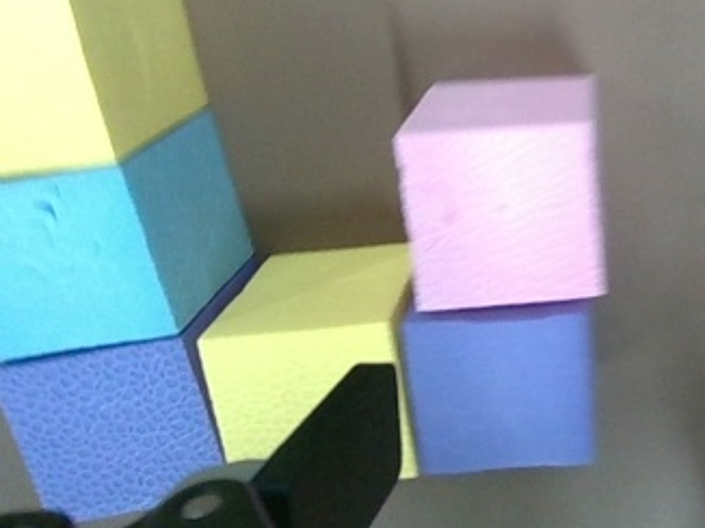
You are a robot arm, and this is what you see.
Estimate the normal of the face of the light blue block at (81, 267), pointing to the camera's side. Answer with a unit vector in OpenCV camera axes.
(-0.20, 0.39, -0.90)
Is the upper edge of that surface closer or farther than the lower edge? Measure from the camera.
closer
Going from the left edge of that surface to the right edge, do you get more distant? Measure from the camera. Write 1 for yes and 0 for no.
0
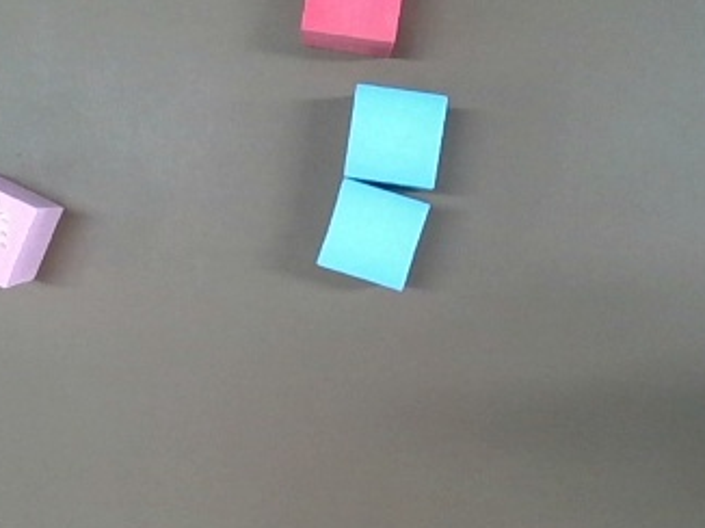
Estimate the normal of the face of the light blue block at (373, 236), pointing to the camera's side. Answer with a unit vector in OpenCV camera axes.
(0.01, 0.06, -1.00)
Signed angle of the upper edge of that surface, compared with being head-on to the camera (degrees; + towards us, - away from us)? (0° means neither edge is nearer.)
2
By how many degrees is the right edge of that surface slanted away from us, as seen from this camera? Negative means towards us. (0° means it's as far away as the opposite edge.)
2
